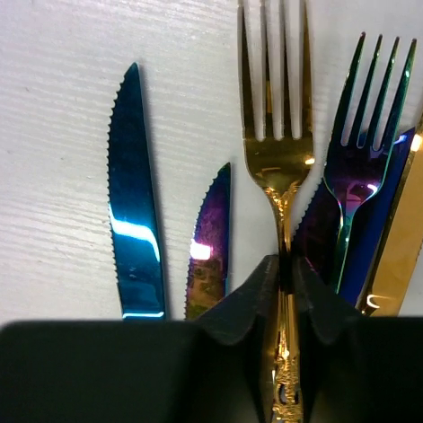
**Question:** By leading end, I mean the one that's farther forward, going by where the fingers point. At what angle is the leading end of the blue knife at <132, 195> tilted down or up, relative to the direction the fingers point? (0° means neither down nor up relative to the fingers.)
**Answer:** 59 degrees up

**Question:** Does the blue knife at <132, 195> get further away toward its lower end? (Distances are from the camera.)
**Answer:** yes

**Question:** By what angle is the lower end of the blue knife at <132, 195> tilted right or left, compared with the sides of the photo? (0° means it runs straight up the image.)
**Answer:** 5 degrees right

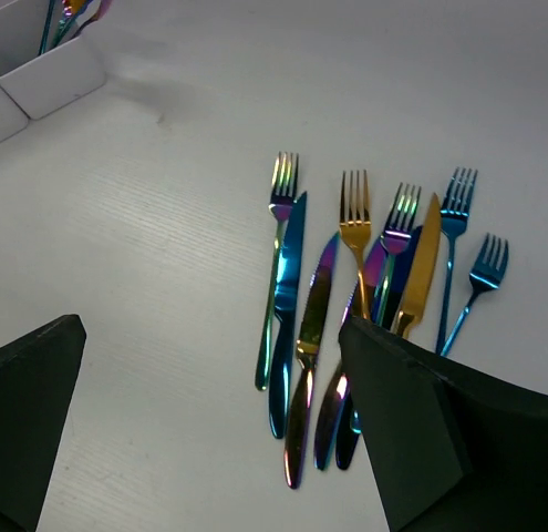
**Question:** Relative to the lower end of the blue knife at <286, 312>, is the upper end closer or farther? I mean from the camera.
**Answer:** farther

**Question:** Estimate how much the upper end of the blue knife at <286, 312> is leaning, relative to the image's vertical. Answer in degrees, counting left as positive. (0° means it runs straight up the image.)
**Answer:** -5

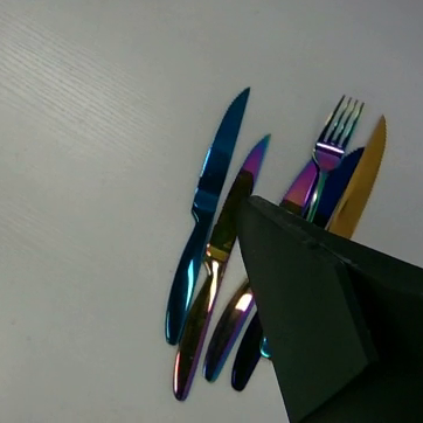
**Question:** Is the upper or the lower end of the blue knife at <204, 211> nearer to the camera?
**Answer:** the lower end

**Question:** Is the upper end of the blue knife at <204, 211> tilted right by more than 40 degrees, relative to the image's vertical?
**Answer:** no

